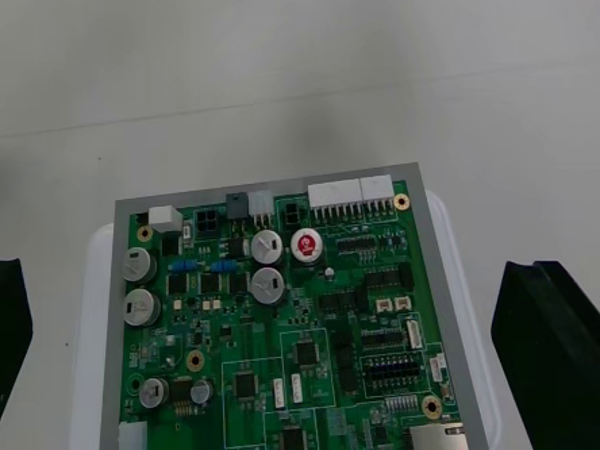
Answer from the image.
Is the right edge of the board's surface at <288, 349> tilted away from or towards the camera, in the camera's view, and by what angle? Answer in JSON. {"direction": "towards", "degrees": 5}
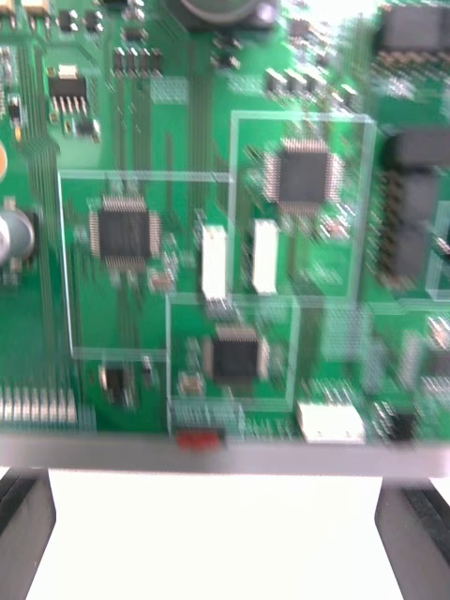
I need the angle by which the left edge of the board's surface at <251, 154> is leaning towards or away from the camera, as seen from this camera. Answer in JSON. {"direction": "towards", "degrees": 4}
